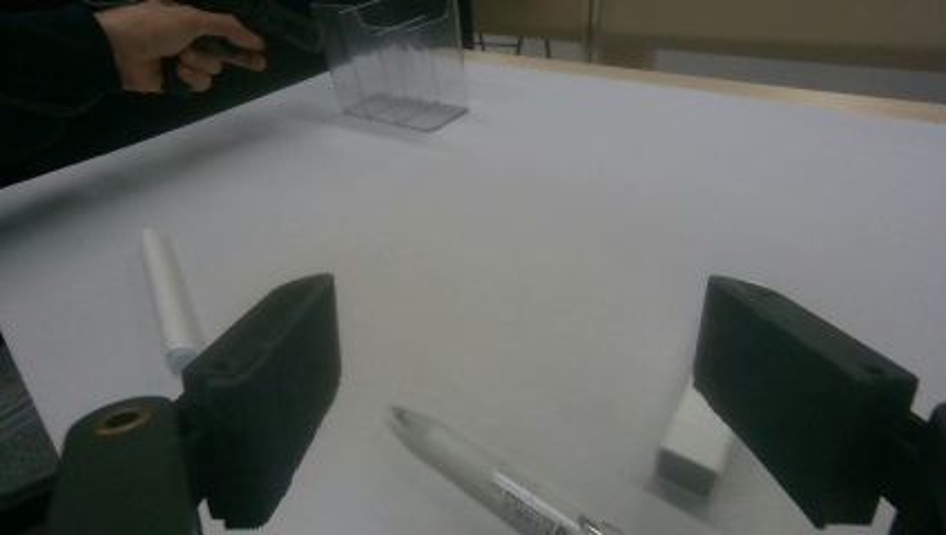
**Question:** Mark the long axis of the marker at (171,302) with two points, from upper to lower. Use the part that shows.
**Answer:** (149,229) and (193,373)

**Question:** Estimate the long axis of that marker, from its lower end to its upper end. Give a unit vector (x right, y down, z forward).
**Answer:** x=-0.58, y=-0.43, z=0.69

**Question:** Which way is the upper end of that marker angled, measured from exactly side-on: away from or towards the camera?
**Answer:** Away.

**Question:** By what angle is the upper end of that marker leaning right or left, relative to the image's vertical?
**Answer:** Left by 17 degrees.

